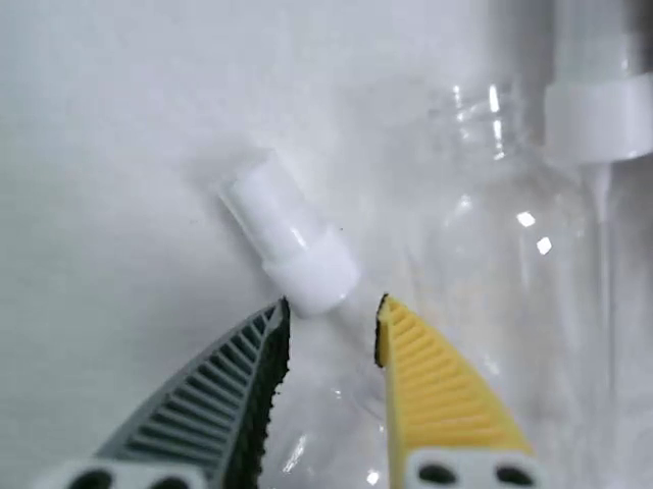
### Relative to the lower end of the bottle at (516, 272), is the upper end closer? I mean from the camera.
Yes.

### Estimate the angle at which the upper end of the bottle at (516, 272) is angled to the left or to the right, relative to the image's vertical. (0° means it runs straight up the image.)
To the left by 14°.

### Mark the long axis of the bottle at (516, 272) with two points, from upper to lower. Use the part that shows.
(466, 80) and (571, 488)

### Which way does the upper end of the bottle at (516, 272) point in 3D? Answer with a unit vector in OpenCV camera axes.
(-0.35, -0.89, -0.30)

